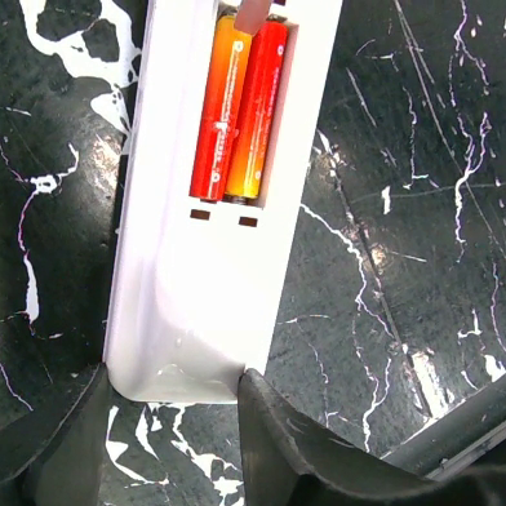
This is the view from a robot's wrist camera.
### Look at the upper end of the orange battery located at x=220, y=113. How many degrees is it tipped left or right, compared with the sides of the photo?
9° right.

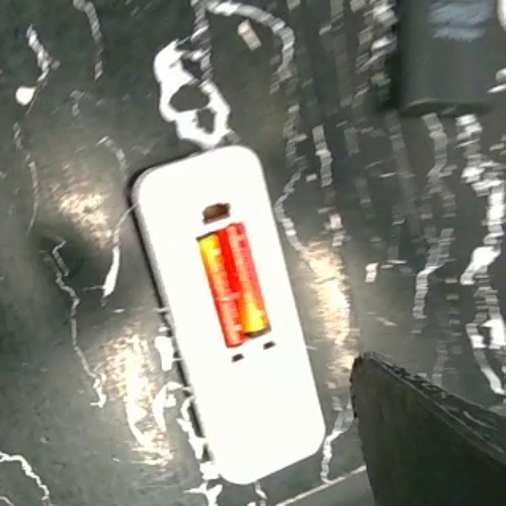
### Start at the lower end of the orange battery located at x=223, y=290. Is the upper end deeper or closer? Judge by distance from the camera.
Closer.

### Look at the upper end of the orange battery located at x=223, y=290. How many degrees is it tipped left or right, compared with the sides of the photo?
14° left.

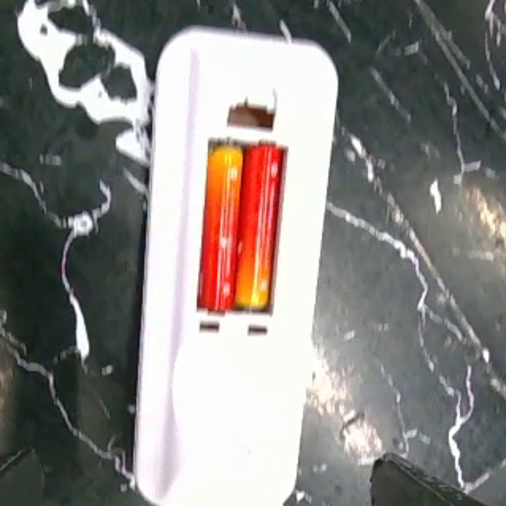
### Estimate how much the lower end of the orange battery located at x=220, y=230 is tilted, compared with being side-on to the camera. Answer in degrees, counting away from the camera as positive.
-4

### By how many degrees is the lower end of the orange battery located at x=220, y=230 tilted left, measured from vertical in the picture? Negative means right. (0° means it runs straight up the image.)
4

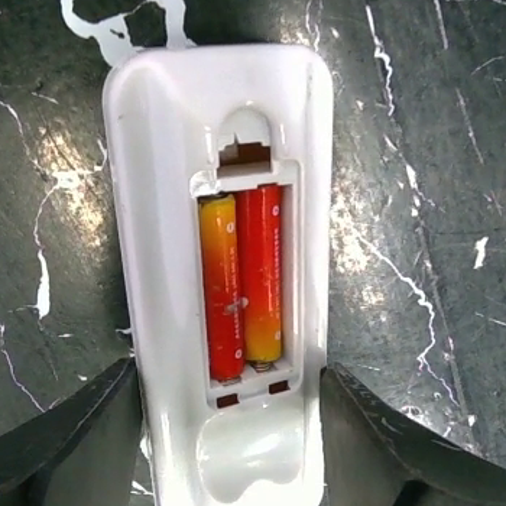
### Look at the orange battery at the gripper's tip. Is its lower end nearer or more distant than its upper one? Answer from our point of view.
More distant.

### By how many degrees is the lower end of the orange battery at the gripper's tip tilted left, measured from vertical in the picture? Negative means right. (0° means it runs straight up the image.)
-3

